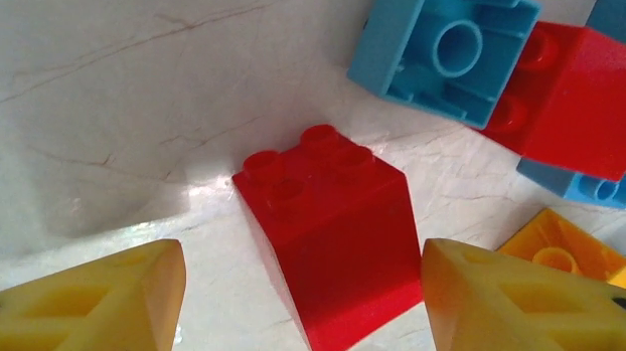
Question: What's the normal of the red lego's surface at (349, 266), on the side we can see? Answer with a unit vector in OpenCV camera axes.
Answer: [0.37, 0.42, -0.83]

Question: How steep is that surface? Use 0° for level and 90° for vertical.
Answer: 4 degrees.

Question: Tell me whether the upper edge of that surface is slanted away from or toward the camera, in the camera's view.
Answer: Toward.

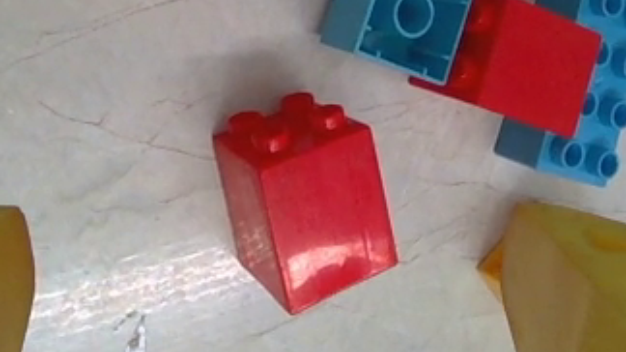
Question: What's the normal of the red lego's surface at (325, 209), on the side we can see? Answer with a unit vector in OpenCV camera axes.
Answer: [0.46, 0.28, -0.84]

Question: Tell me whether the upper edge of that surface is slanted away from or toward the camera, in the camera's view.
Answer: Toward.

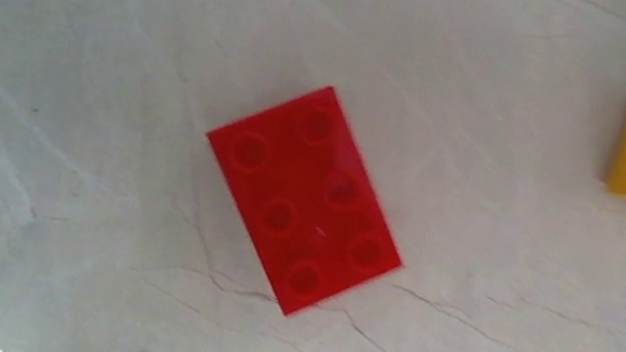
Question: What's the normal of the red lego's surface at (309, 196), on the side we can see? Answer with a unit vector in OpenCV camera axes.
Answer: [0.09, 0.07, -0.99]

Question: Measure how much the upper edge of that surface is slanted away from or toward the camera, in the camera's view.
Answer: Toward by 6 degrees.

